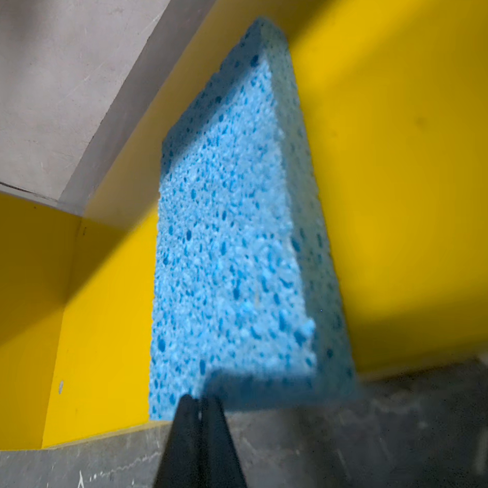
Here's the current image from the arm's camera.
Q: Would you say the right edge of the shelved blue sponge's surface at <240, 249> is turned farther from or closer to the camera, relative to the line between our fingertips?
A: closer to the camera
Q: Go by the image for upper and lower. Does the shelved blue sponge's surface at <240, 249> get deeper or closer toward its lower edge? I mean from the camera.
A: closer
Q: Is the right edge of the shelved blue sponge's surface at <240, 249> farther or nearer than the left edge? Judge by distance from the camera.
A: nearer
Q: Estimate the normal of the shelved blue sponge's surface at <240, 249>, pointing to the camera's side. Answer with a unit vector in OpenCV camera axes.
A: [-0.75, -0.23, -0.62]
